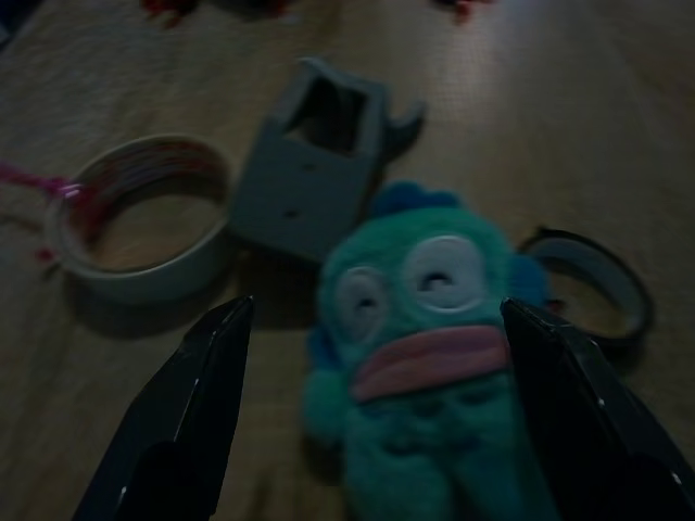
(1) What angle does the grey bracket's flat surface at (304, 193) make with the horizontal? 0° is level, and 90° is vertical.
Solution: 14°
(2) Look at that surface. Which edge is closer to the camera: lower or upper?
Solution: the lower edge
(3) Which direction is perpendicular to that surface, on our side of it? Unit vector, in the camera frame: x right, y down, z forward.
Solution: x=0.00, y=-0.34, z=-0.94
